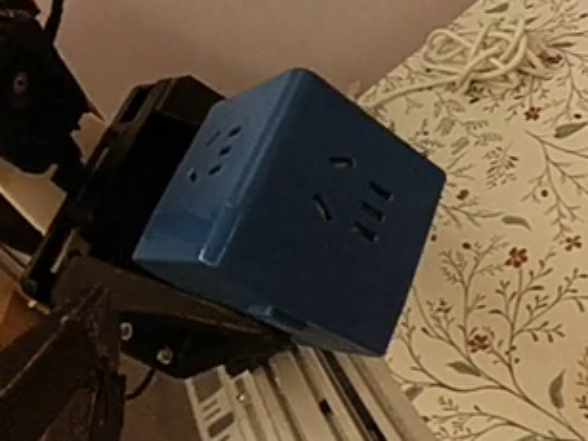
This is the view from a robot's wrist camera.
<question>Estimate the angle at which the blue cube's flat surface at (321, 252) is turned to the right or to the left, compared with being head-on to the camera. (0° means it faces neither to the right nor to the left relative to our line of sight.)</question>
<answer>33 deg right</answer>
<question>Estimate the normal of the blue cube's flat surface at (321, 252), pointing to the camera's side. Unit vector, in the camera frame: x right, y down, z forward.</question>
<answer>x=0.52, y=-0.03, z=-0.86</answer>
